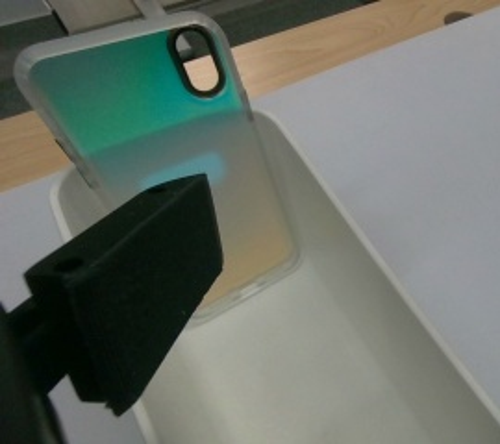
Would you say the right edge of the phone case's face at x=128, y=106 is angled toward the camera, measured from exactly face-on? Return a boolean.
False
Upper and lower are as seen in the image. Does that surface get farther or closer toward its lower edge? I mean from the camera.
Farther
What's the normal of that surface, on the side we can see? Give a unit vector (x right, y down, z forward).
(0.43, 0.57, -0.70)
